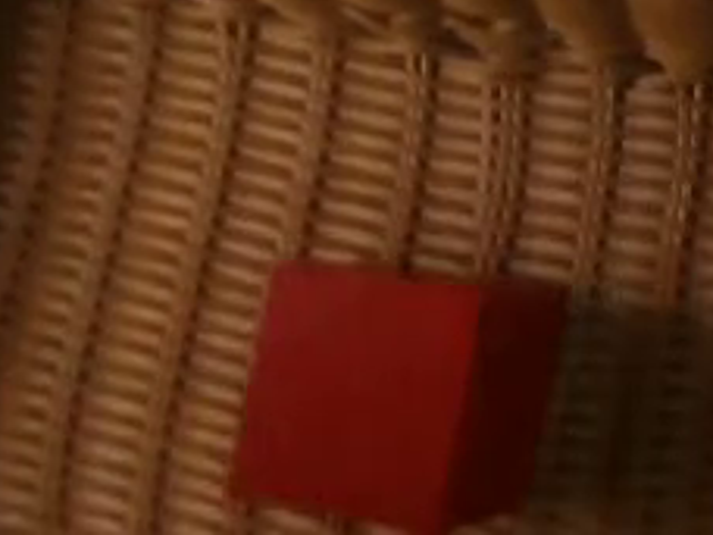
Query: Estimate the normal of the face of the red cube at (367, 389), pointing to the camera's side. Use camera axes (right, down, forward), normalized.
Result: [-0.43, -0.01, -0.90]
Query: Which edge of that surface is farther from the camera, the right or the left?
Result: Left
